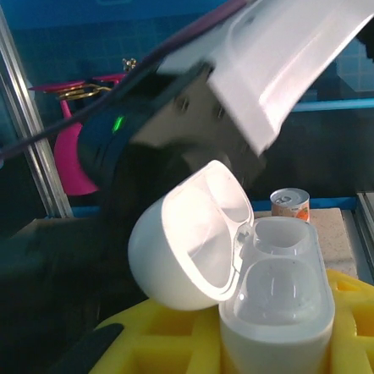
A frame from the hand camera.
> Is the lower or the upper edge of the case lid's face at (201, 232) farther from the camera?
upper
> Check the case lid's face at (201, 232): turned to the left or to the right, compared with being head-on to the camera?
right
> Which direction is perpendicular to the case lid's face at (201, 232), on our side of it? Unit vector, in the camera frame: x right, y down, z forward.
[0.76, -0.51, -0.41]
